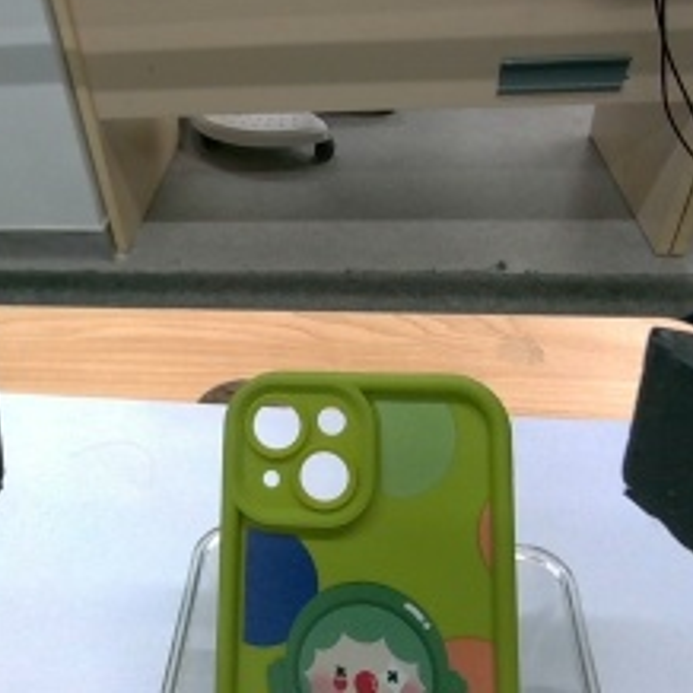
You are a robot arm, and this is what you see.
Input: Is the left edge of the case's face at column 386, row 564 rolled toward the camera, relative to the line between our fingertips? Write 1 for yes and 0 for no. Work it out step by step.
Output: Normal (right, down, forward): (-0.02, -0.11, -0.99)
Line between the fingertips: (0.99, 0.00, 0.15)
Result: 0
